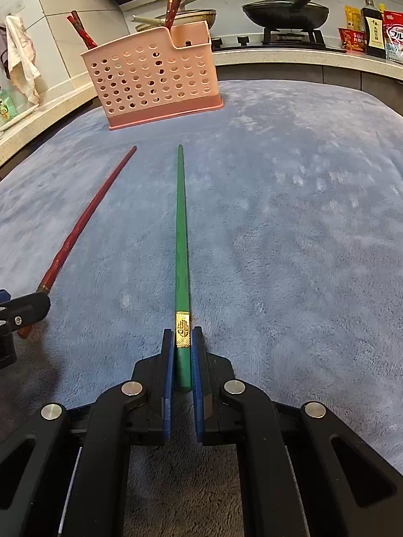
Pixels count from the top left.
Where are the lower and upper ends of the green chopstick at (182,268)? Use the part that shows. (183,391) and (180,144)
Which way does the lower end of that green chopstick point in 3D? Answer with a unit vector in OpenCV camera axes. x=0.06, y=0.76, z=-0.65
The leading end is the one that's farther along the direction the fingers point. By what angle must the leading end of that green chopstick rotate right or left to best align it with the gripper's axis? Turn it right by 1°
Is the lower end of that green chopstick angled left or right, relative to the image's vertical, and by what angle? Right by 1°
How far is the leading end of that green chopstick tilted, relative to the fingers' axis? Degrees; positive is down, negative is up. -36
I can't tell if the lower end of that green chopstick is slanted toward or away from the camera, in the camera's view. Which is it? Toward
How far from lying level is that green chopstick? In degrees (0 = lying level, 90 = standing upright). 1°
